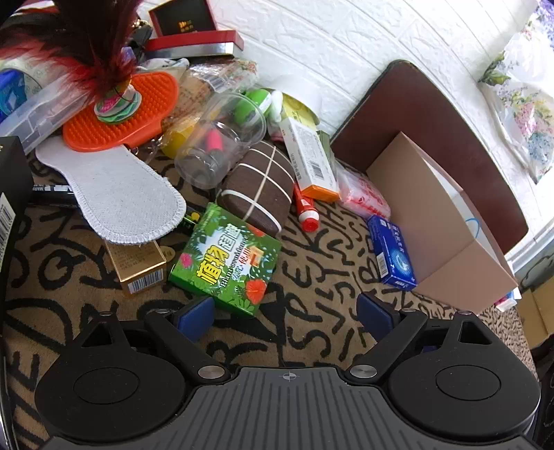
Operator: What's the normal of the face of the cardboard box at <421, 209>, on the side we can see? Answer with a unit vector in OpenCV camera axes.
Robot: x=-0.89, y=-0.35, z=-0.30
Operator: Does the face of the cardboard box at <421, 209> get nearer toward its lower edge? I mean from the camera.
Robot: yes
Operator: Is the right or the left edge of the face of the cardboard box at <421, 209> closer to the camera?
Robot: right
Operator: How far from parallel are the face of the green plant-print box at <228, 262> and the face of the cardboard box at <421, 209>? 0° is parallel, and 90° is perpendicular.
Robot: 86 degrees
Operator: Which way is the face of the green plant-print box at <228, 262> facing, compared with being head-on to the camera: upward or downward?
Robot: up
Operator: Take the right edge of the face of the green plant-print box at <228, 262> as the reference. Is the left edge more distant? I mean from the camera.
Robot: no
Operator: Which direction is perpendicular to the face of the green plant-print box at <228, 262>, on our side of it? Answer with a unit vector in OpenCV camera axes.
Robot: x=0.49, y=-0.38, z=-0.78
